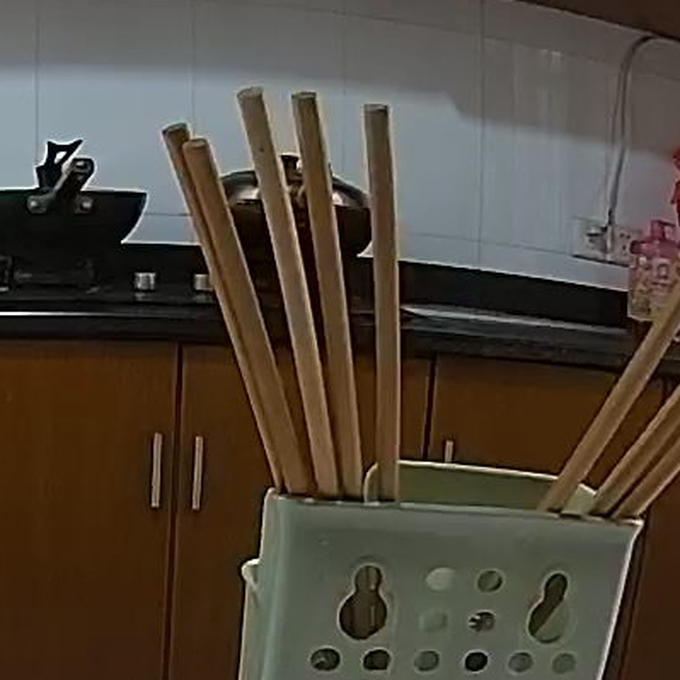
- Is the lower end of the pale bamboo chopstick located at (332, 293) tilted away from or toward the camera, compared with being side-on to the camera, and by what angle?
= 26° away from the camera
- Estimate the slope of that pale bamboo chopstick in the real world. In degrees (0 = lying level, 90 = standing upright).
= 64°
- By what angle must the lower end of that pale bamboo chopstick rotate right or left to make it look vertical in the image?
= turn it 7° left
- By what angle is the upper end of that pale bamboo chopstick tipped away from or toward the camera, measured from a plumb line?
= 24° toward the camera
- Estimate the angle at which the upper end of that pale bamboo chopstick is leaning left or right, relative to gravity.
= 11° left
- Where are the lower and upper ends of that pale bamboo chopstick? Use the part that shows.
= (352, 497) and (302, 92)
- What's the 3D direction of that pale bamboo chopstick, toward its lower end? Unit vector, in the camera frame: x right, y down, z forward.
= x=0.08, y=0.88, z=0.46
